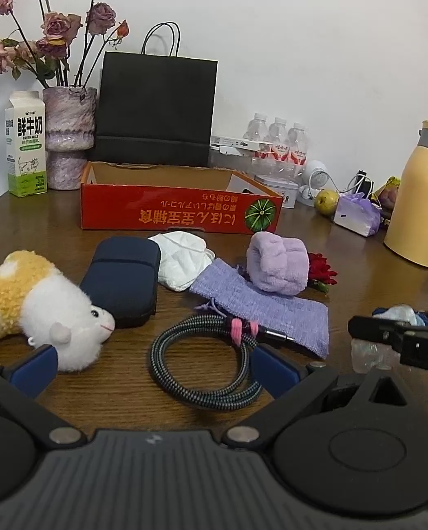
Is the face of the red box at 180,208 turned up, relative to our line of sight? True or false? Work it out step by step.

Normal (right, down, forward): x=0.30, y=0.51, z=-0.80
Result: False

